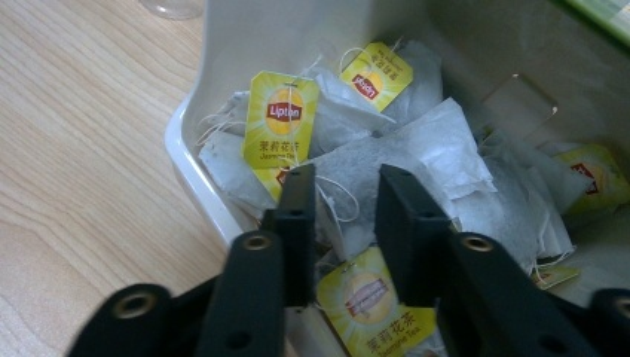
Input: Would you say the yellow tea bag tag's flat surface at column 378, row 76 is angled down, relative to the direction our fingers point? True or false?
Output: False
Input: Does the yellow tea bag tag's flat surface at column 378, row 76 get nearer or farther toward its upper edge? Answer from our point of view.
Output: Farther
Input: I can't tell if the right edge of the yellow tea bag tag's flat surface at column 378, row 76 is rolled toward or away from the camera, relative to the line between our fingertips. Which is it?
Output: Toward the camera
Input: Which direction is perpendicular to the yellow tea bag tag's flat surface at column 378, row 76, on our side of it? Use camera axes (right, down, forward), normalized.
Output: (-0.26, -0.17, -0.95)
